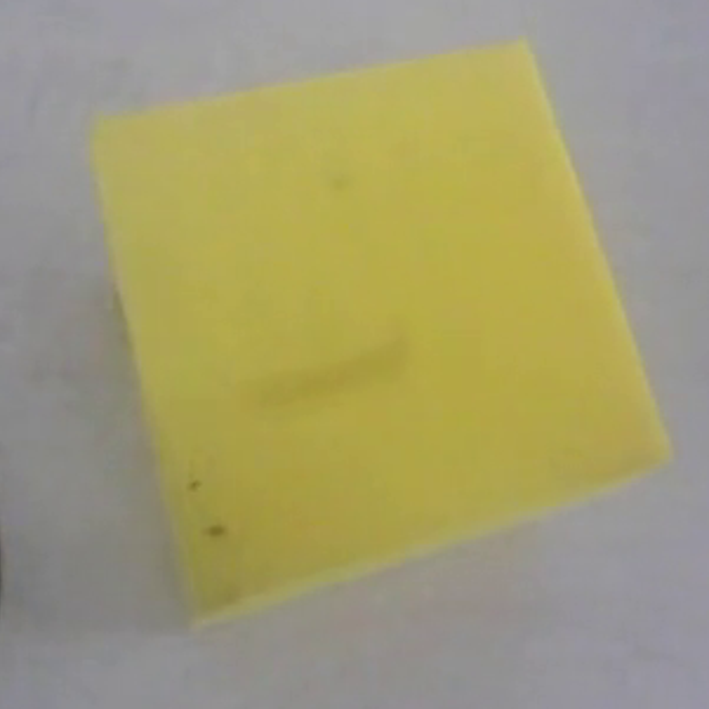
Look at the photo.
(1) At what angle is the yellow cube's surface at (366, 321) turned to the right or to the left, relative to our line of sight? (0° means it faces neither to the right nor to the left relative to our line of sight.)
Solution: 7° right
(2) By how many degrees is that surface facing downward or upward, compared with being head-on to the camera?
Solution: 16° up
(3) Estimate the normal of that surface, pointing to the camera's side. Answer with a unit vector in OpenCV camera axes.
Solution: (0.11, -0.25, -0.96)
